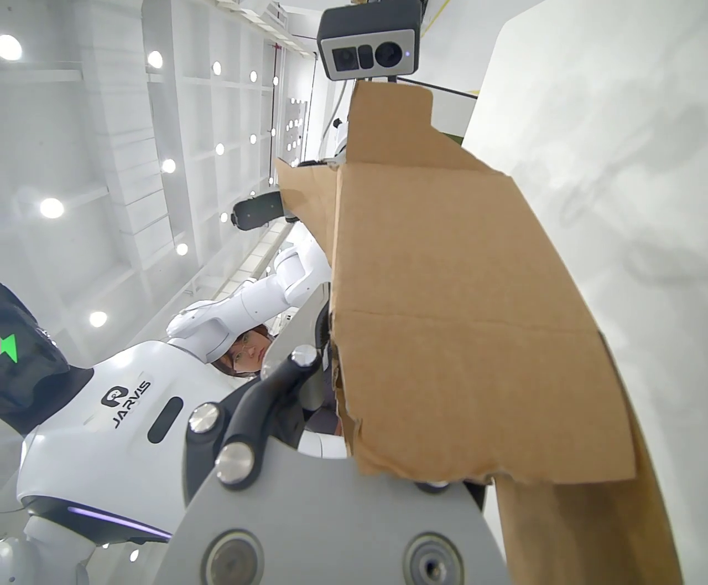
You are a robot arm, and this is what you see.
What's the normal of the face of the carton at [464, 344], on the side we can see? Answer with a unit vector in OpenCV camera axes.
x=0.06, y=-0.54, z=-0.84

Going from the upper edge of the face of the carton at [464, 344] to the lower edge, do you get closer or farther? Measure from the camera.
closer

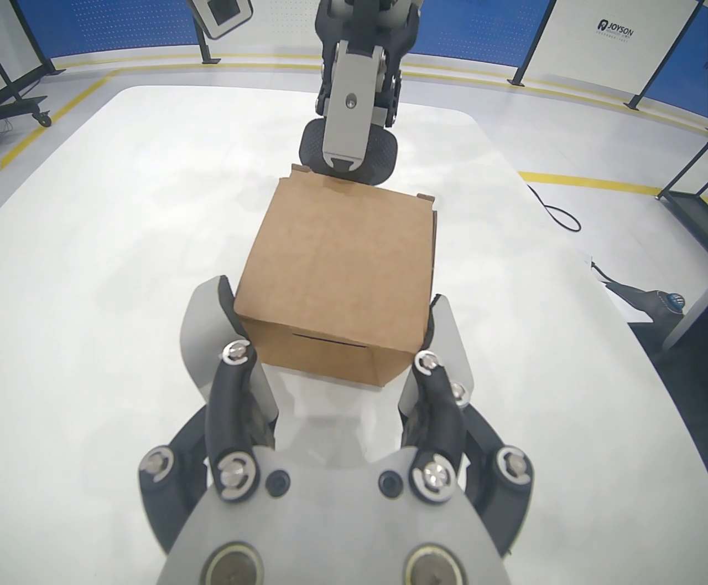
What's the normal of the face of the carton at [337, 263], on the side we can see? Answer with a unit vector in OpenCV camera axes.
x=0.13, y=-0.49, z=-0.86

